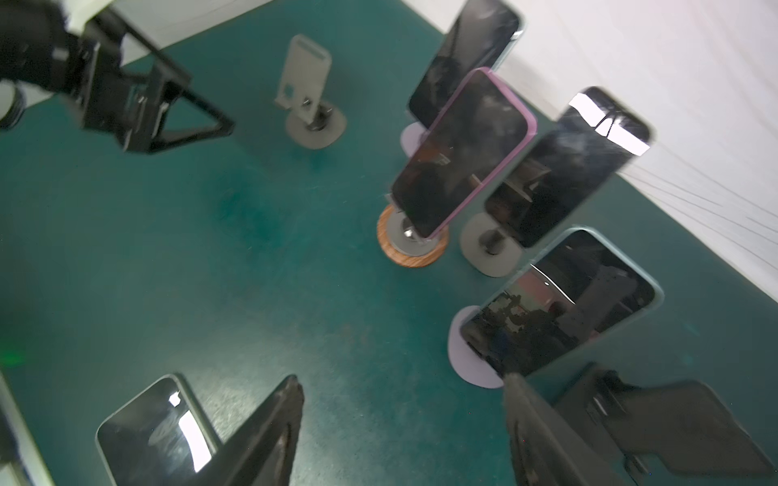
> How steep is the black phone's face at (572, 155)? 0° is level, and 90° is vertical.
56 deg
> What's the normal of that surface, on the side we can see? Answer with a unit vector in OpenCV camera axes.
[-0.54, 0.32, -0.78]
